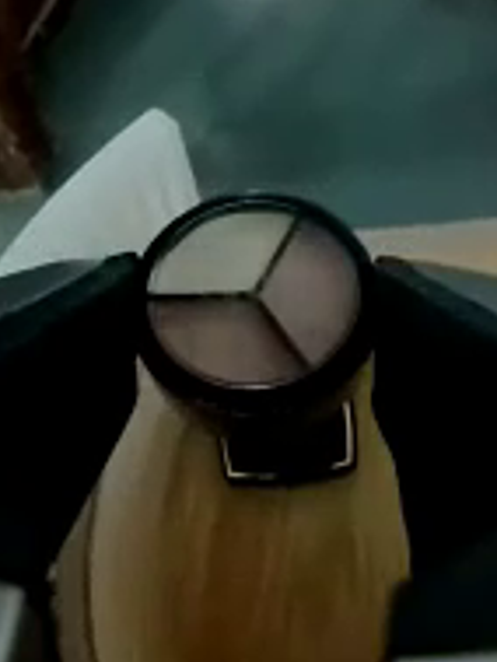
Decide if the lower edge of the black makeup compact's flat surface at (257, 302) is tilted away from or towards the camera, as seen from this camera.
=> Towards the camera.
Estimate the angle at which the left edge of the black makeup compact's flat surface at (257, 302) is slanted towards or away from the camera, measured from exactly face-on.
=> Away from the camera by 2 degrees.
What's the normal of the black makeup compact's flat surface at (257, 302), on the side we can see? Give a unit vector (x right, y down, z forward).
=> [-0.06, -0.19, -0.98]
